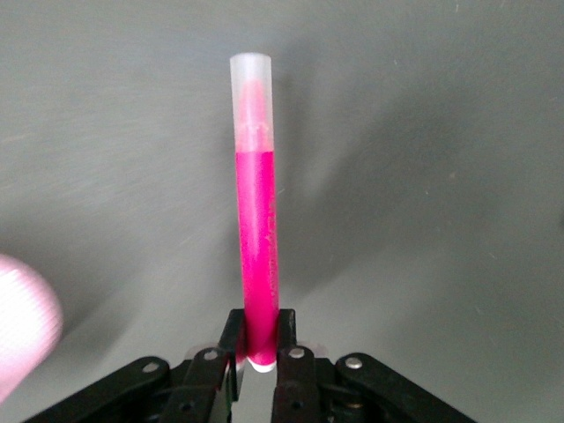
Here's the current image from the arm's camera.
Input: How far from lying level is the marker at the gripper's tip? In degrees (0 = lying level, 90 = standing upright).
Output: 5°
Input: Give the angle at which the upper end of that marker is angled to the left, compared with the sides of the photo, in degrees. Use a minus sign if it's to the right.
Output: 2
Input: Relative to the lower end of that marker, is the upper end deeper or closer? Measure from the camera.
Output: closer
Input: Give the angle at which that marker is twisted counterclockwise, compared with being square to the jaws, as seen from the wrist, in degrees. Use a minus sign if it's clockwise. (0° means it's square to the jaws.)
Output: 0
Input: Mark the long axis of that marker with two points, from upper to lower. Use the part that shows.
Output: (250, 53) and (264, 372)
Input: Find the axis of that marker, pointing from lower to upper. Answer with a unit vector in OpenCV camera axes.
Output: [-0.03, -0.98, -0.18]
